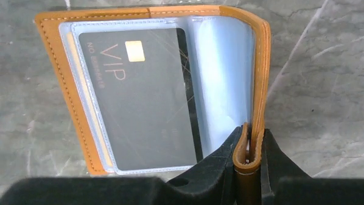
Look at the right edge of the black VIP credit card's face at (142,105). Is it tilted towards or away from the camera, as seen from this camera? towards the camera
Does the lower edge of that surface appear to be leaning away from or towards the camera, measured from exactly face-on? away from the camera
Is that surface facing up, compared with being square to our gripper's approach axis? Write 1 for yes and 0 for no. 1
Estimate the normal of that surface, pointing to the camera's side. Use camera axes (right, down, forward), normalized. (-0.22, 0.37, -0.90)
